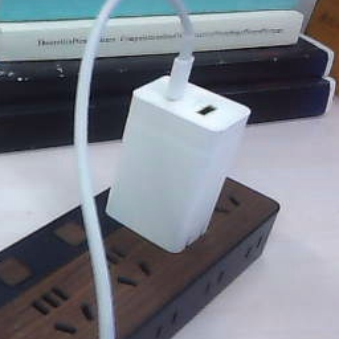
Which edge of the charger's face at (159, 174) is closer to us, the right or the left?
the right edge
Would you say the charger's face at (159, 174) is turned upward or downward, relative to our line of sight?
downward
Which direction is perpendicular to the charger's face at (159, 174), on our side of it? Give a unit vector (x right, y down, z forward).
[-0.54, 0.31, -0.79]
